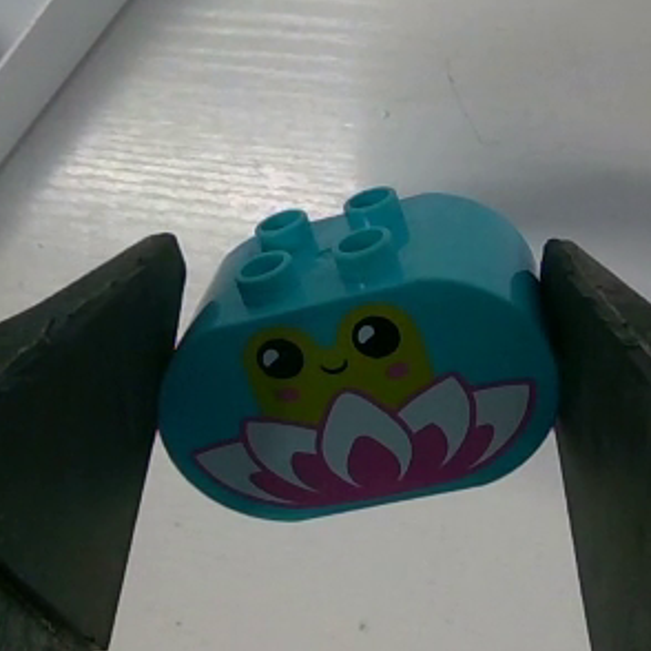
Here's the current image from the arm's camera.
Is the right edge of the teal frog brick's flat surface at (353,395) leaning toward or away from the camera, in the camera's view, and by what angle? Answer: Toward the camera by 4 degrees
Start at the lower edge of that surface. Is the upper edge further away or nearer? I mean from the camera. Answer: Nearer
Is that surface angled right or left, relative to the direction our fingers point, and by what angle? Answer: 0 degrees
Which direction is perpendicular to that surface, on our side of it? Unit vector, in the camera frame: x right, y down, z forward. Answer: (-0.08, 0.49, -0.87)
